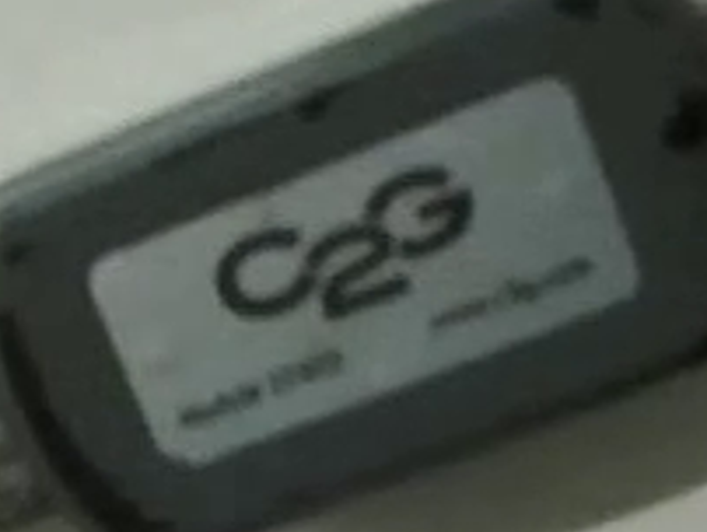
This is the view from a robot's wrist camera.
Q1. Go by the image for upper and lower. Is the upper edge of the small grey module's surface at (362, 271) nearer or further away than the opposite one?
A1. nearer

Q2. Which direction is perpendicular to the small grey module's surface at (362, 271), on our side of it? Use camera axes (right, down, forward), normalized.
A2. [-0.03, 0.24, -0.97]

